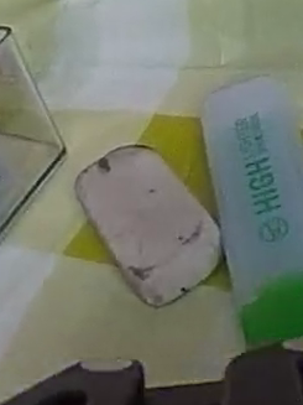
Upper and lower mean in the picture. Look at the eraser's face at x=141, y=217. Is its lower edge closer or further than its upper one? closer
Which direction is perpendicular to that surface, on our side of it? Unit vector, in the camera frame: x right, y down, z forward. [-0.42, -0.67, -0.61]
